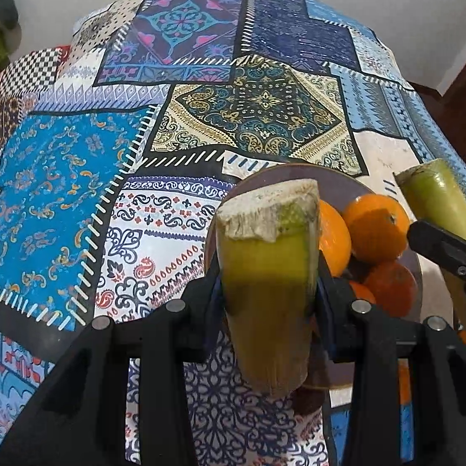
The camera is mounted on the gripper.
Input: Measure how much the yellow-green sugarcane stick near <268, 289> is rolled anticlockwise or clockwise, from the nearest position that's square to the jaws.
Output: 1° anticlockwise
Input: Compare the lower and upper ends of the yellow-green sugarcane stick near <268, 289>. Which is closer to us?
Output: upper
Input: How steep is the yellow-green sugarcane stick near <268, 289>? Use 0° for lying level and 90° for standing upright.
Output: 41°
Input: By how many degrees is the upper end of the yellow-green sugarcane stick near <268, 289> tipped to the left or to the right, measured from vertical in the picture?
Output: 1° left
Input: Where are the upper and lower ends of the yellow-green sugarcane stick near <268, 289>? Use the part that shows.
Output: <267, 179> and <270, 396>
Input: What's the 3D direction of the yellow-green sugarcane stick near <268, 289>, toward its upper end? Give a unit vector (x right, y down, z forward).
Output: x=-0.05, y=-0.93, z=-0.37
